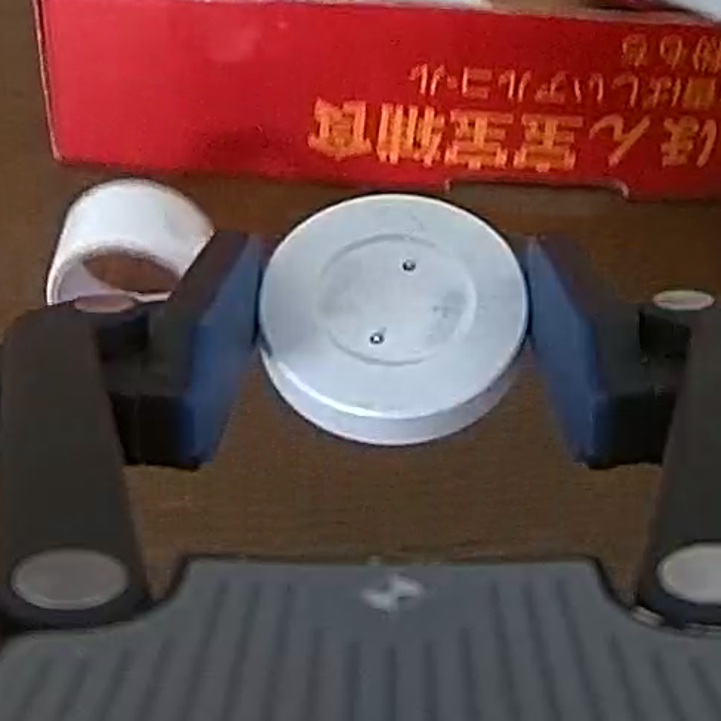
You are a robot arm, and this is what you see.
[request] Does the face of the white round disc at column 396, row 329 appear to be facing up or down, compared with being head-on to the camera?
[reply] Up.
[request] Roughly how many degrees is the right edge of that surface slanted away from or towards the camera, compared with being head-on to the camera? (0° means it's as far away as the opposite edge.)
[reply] 1 deg towards.
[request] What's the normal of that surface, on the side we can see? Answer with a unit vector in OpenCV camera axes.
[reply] (-0.03, -0.46, -0.89)
